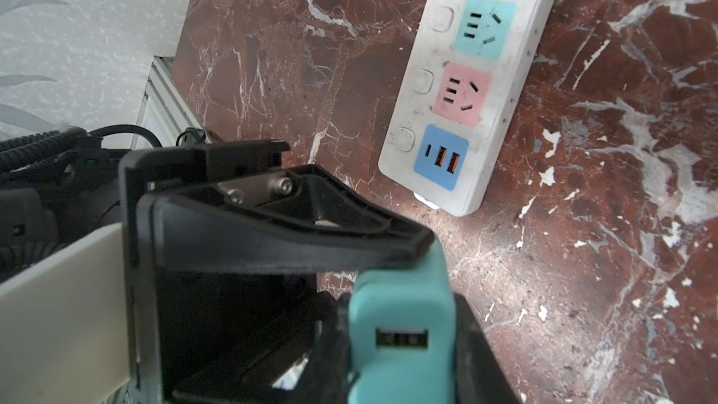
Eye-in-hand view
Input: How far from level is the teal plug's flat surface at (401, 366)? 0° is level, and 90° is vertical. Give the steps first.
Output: Normal (right, down, forward): [-0.16, 0.26, -0.95]
Up: [-0.66, 0.12, -0.74]
Result: 32°
